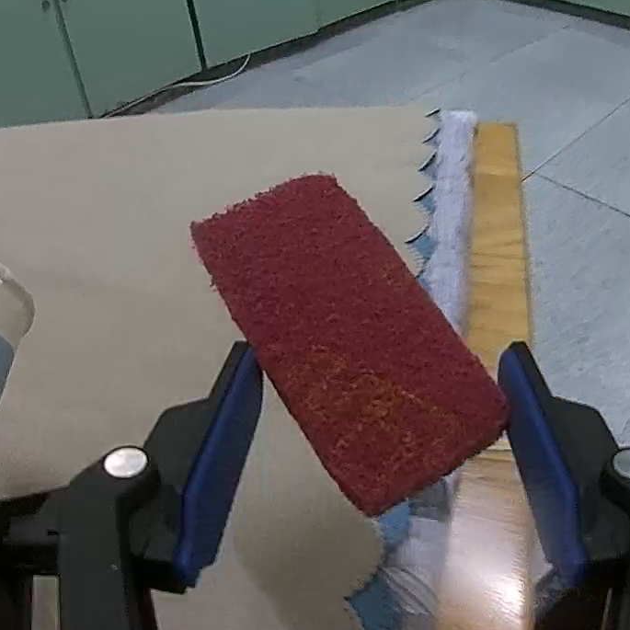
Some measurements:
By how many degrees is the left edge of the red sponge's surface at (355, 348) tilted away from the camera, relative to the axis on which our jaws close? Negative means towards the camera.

1

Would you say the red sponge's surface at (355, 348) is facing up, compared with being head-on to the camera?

yes

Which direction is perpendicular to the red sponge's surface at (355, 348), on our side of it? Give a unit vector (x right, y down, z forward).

x=-0.12, y=-0.49, z=-0.86

